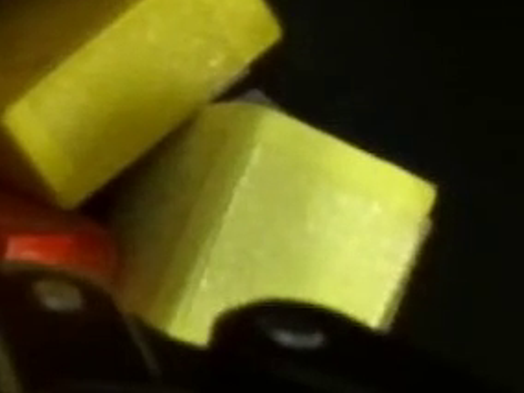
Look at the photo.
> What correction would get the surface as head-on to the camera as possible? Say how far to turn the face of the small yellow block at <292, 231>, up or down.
Turn it up by 10°.
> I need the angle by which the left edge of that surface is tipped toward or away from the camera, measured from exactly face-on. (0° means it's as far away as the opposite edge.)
Toward by 26°.
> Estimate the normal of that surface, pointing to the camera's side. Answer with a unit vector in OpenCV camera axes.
[0.43, 0.13, -0.90]
